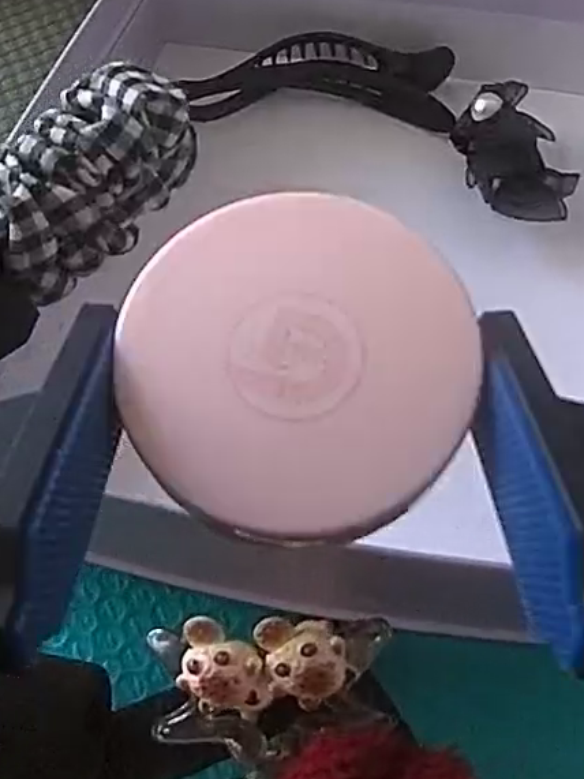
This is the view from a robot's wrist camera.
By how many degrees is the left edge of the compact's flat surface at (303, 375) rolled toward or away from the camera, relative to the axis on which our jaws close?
4 degrees away
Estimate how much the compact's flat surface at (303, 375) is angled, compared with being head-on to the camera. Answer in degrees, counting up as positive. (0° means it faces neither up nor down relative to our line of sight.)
16
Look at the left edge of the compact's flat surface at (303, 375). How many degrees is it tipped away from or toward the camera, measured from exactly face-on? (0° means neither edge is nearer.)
3 degrees away
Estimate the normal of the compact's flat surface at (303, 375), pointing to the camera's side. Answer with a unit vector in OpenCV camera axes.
[-0.06, -0.26, -0.96]
